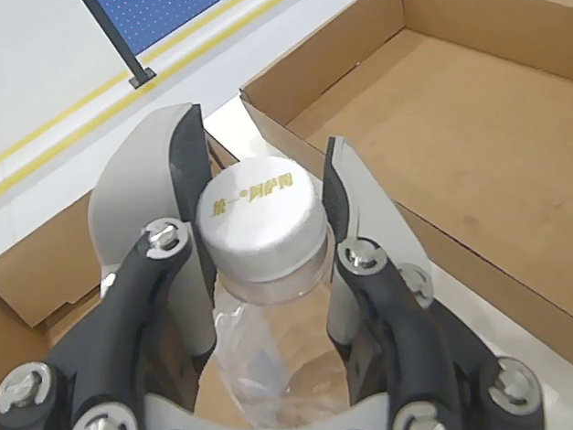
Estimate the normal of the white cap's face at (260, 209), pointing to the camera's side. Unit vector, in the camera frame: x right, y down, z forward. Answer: (-0.18, -0.60, -0.78)
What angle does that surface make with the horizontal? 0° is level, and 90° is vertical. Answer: 6°
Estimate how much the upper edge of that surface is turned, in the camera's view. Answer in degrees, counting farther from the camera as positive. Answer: 39
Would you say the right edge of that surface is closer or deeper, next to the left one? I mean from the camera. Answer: closer
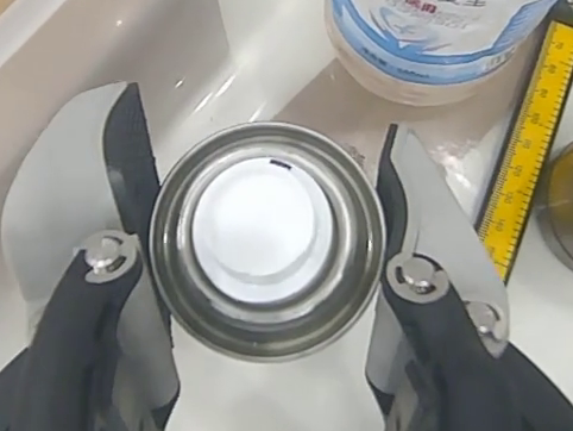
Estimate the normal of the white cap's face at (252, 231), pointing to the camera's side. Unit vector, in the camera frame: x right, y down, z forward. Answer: (-0.07, 0.03, -1.00)
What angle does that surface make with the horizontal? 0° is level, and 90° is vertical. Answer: 10°
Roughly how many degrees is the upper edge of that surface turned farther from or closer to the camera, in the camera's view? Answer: closer to the camera by 3°
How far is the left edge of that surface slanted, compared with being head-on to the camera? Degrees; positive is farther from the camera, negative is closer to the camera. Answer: 8
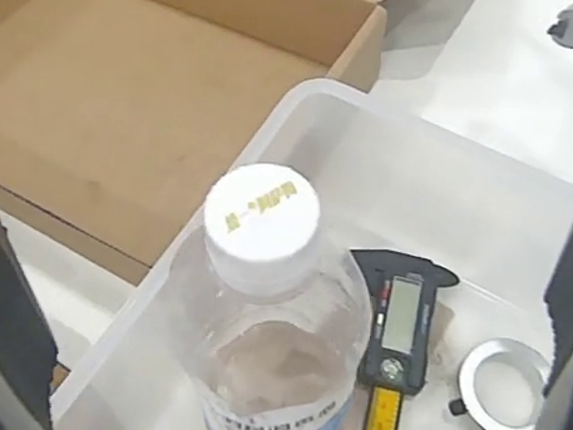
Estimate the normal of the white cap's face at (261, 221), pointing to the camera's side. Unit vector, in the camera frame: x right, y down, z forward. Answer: (0.01, -0.48, -0.88)
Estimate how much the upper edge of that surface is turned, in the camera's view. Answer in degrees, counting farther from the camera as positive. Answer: 28
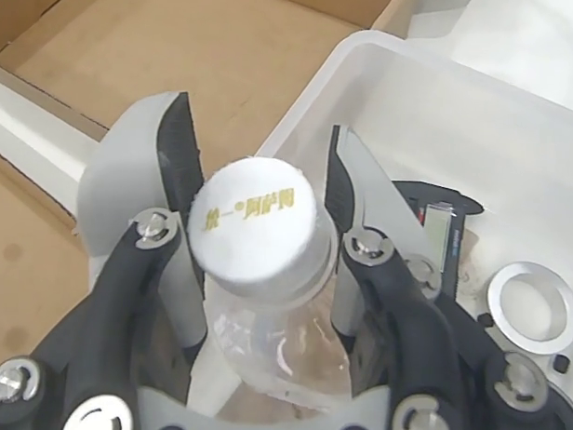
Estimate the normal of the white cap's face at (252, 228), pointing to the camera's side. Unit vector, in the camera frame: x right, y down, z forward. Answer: (-0.16, -0.34, -0.93)
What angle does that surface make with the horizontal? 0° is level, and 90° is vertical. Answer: 7°
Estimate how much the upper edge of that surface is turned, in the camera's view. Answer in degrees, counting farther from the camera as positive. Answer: 19
